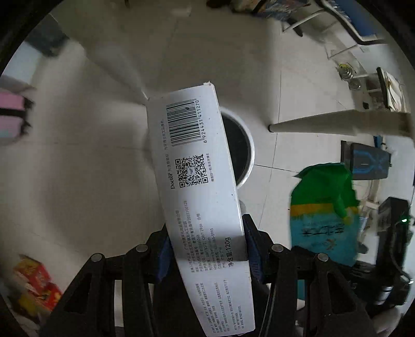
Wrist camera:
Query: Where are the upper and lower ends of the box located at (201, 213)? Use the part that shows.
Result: (176, 87) and (231, 336)
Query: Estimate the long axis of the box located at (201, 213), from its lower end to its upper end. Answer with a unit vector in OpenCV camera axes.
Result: [-0.20, -0.98, 0.06]
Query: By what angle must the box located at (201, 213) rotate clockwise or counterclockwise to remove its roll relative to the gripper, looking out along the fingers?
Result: Turn it 13 degrees CW.
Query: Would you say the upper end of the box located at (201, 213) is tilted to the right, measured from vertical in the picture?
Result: No.
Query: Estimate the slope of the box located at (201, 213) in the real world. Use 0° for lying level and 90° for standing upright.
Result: 13 degrees.
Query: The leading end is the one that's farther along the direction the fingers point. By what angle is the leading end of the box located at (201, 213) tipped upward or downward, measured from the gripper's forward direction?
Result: 74 degrees up.
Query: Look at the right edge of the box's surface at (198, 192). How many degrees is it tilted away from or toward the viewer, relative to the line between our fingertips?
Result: 1 degree toward.
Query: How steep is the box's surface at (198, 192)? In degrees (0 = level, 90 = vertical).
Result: 17 degrees.
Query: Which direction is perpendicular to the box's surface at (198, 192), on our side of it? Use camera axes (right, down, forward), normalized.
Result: [0.00, -0.06, -1.00]
